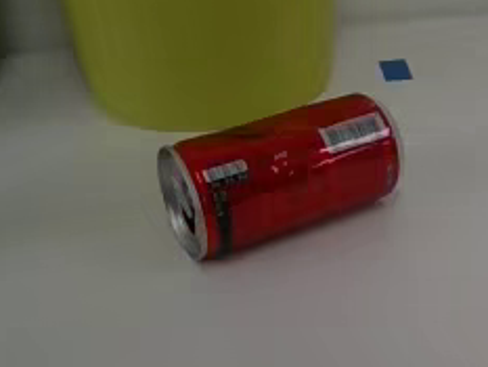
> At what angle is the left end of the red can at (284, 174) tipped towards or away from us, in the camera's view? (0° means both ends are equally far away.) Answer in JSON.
{"direction": "towards", "degrees": 22}
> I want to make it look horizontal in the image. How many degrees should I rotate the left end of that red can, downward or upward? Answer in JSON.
{"turn": "up", "degrees": 18}
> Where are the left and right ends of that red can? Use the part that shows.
(167, 213) and (399, 136)
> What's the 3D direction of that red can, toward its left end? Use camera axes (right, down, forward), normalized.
[-0.90, 0.30, -0.33]
